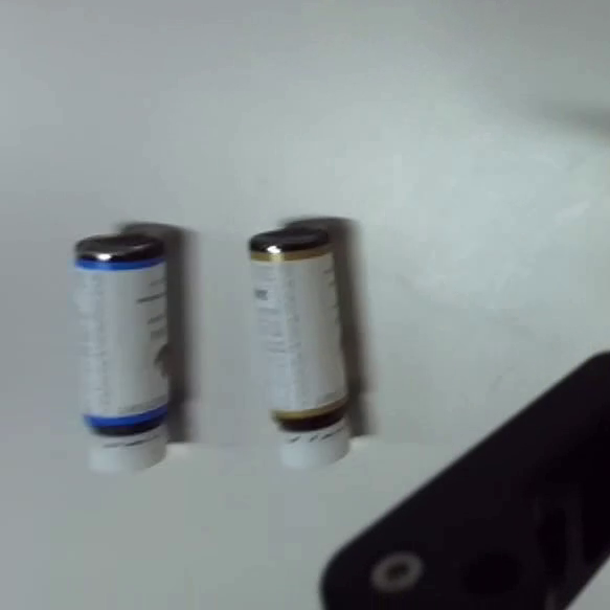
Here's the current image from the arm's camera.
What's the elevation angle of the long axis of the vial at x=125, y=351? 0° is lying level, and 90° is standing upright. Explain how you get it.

Ends: lower x=128, y=472; upper x=122, y=233
Axis, upper to lower (right, down, forward): x=-0.01, y=0.95, z=0.32
Up: x=-0.42, y=0.30, z=-0.85
Result: 1 degree.

